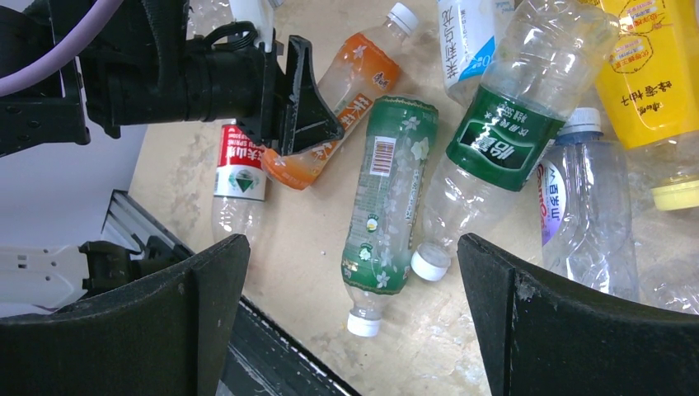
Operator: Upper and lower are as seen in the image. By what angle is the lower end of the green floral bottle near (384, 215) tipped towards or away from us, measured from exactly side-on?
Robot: 3° away
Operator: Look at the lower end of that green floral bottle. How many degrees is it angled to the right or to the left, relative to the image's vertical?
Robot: 10° left
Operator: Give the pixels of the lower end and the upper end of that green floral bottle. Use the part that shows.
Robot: (361, 336) and (405, 96)
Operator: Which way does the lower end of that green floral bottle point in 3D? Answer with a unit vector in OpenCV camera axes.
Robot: [-0.18, 0.98, 0.01]
